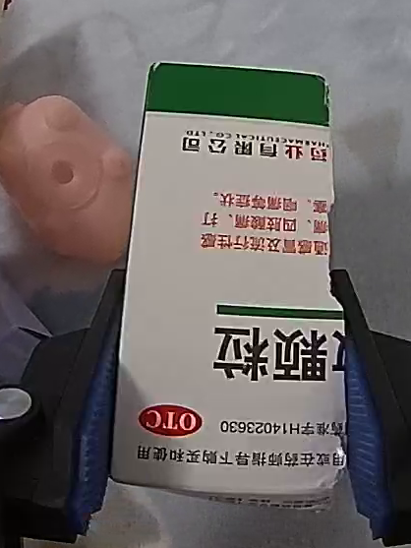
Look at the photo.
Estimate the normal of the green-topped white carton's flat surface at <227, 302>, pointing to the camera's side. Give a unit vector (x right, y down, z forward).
[0.02, -0.26, -0.97]

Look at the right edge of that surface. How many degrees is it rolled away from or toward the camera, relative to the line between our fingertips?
3° away

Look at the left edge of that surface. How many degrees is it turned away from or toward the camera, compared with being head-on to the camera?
3° toward

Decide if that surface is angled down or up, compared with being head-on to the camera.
up

